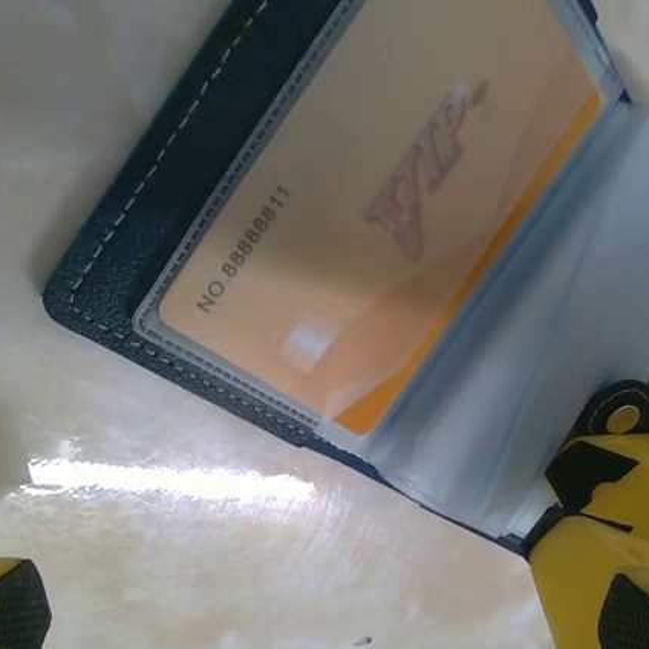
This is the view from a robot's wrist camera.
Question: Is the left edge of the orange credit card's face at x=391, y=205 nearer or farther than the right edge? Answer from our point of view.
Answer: Nearer

